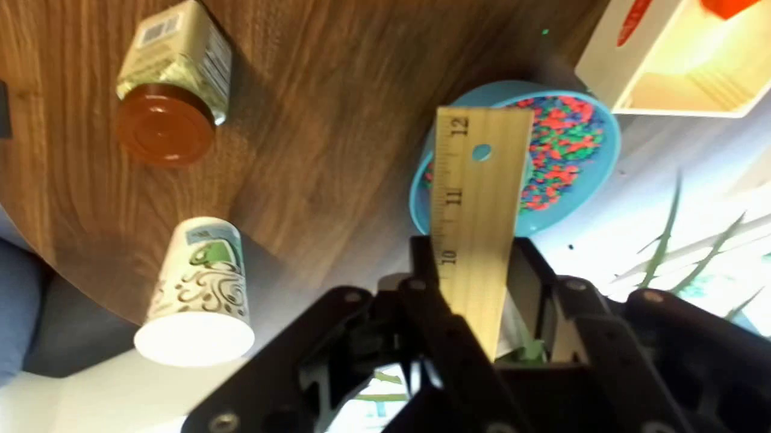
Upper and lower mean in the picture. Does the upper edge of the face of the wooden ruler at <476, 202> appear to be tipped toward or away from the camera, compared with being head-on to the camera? toward
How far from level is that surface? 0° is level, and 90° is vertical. 30°
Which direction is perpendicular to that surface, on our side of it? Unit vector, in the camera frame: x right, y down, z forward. (-0.02, 0.39, -0.92)
